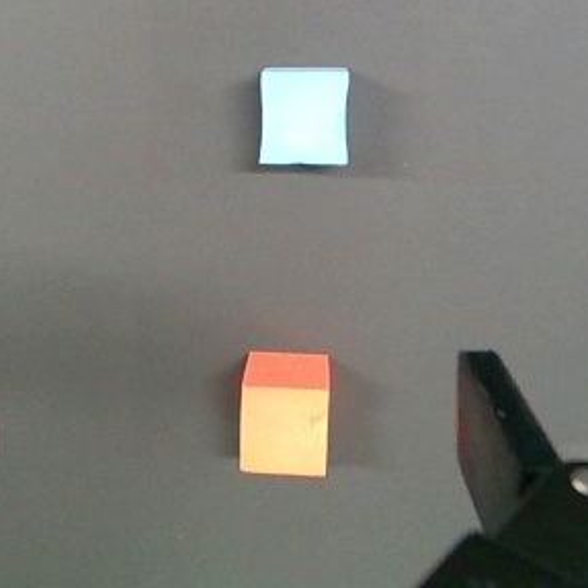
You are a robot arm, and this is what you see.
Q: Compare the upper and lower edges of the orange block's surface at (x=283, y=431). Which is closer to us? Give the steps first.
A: Normal (right, down, forward): x=-0.01, y=0.30, z=-0.95
Result: Upper.
